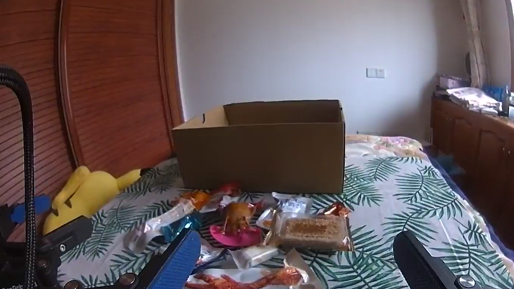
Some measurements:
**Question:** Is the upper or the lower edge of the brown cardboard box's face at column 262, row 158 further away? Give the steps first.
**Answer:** Normal (right, down, forward): (-0.28, 0.38, -0.88)
Result: Lower.

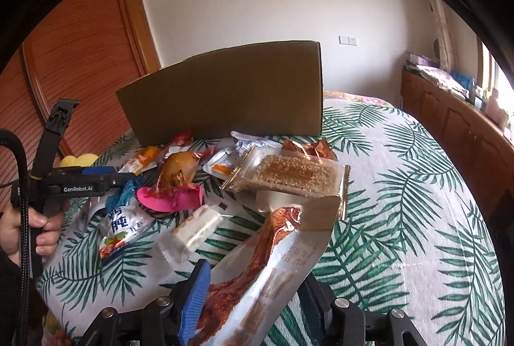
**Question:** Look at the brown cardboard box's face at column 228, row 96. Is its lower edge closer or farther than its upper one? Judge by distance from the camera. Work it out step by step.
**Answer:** Normal (right, down, forward): (-0.20, 0.67, -0.72)
Result: Farther.

